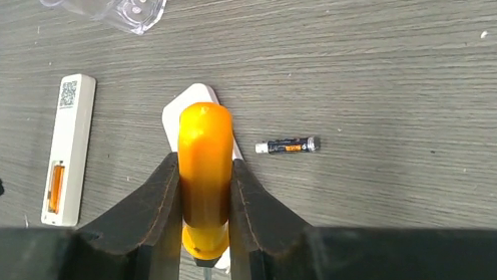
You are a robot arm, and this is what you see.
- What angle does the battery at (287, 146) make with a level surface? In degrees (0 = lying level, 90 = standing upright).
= 1 deg
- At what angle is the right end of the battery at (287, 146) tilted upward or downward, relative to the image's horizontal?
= 4 deg up
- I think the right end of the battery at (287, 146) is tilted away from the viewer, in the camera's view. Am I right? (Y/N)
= N
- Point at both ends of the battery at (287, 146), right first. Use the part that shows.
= (319, 143) and (255, 148)
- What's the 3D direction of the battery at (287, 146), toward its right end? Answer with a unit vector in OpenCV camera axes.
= x=0.85, y=-0.08, z=-0.53
